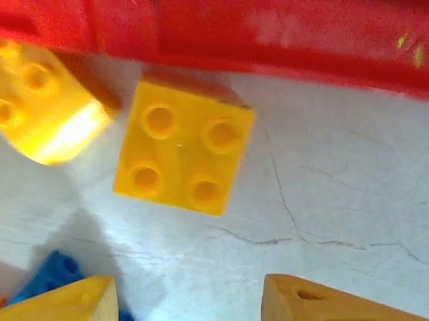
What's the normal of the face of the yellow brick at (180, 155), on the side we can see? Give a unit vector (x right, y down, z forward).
[0.03, 0.27, -0.96]

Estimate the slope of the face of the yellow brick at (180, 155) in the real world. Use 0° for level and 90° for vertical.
3 degrees

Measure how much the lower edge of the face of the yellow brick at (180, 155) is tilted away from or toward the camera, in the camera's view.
15 degrees away from the camera

